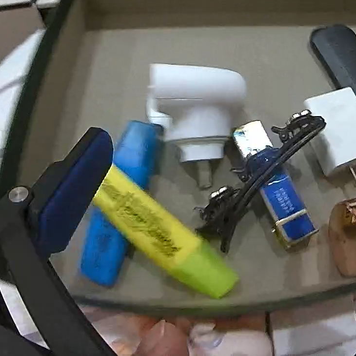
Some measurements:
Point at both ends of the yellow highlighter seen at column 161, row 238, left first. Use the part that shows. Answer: column 100, row 177 and column 229, row 291
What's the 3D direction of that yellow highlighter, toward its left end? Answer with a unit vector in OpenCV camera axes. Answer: (-0.72, -0.69, 0.10)
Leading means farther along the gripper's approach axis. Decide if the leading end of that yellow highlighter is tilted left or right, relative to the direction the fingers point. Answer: Left
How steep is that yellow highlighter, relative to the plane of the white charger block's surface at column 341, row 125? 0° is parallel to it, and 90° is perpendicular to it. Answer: 10°
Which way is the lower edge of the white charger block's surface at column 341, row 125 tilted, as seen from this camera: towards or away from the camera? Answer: Towards
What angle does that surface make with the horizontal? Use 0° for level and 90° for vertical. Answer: 1°
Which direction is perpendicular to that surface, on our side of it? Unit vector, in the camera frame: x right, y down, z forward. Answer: (-0.11, -0.28, -0.95)
